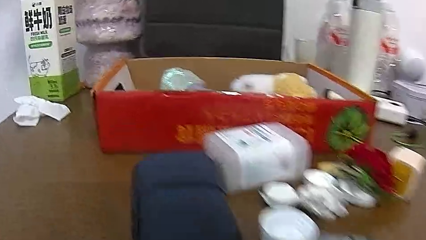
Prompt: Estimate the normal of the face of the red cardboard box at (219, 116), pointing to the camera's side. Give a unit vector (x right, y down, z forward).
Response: [0.11, 0.38, -0.92]

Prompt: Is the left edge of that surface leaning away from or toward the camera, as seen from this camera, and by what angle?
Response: 8° toward

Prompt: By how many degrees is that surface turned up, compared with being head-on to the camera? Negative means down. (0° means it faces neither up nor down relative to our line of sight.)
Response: -22

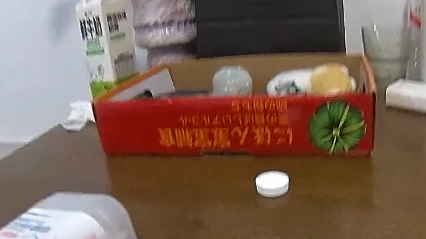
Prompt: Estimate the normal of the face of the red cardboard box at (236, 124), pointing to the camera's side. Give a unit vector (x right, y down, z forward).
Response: [-0.29, 0.39, -0.87]

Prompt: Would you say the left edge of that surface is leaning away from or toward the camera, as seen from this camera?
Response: Away

